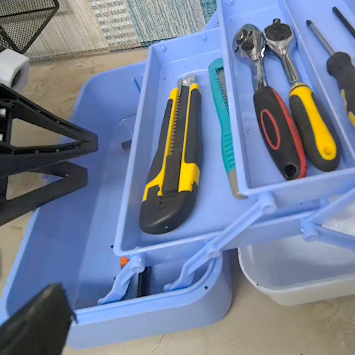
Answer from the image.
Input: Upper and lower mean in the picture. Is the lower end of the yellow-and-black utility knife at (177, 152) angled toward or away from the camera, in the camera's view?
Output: Toward
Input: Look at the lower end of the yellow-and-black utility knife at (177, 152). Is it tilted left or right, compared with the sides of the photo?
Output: Left
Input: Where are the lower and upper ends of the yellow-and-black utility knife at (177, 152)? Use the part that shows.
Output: (163, 236) and (190, 73)
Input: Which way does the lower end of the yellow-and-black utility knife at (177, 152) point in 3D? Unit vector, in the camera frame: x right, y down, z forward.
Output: [-0.12, 0.77, -0.62]
